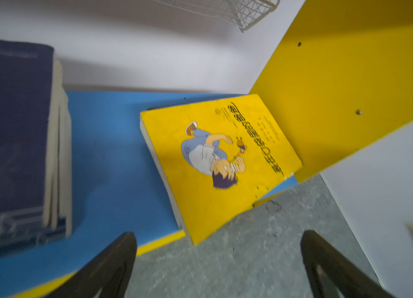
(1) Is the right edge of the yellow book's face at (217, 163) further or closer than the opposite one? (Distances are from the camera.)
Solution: further
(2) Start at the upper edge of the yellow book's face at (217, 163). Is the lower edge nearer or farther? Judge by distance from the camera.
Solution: nearer
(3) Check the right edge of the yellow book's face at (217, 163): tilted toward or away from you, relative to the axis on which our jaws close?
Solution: away
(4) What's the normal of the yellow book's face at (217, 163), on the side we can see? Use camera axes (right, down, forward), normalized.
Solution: x=0.35, y=-0.44, z=-0.83
